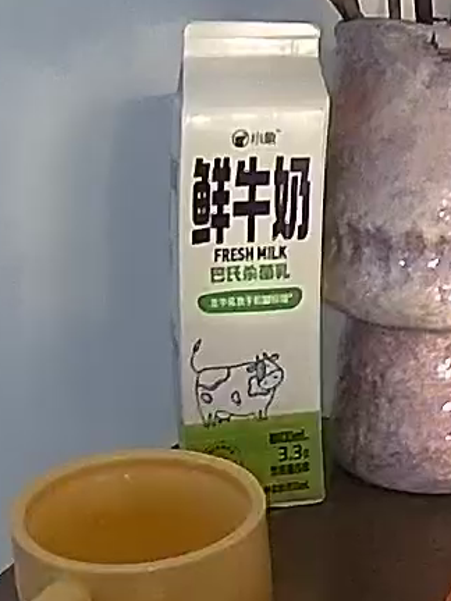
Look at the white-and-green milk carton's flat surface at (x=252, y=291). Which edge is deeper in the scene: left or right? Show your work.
Normal (right, down, forward): x=0.12, y=0.22, z=-0.97
Result: Right
